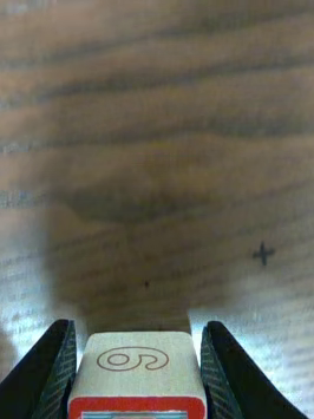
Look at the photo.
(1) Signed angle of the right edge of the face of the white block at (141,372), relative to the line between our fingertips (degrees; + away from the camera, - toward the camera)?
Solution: -2
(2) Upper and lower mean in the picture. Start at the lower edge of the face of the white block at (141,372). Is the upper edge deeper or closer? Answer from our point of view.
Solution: Deeper
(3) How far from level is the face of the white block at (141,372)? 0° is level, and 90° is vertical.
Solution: 90°
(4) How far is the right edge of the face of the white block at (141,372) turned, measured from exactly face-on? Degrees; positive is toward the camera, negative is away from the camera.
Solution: 3
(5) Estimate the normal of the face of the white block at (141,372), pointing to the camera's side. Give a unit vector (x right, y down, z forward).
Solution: [-0.02, -0.99, -0.14]
